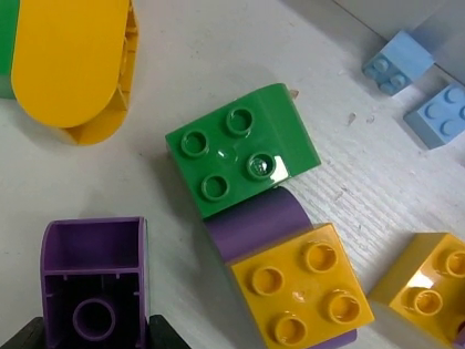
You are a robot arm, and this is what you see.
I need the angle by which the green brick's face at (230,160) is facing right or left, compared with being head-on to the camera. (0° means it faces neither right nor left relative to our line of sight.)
right by 5 degrees

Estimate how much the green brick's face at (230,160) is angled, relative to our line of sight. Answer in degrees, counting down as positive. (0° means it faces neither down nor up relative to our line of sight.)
-11

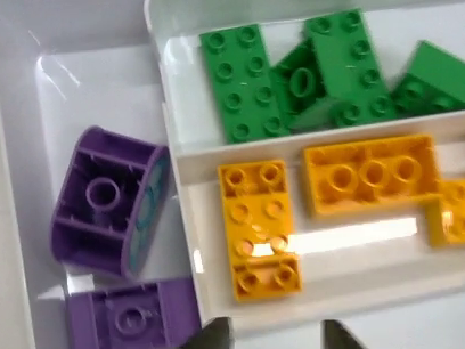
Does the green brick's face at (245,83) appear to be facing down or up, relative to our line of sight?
up

